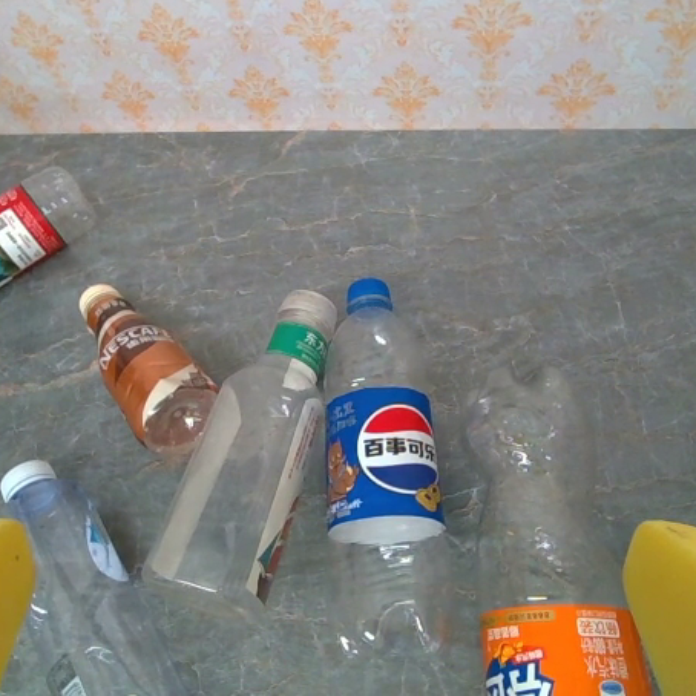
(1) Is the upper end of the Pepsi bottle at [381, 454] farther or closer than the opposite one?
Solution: Farther.
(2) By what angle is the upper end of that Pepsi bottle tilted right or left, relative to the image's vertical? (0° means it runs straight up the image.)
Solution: Left by 4 degrees.
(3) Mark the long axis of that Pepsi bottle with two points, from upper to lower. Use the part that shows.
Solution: [369, 278] and [395, 654]
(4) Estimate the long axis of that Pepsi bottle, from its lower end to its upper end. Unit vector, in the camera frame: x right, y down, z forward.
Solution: (-0.04, -0.86, 0.51)
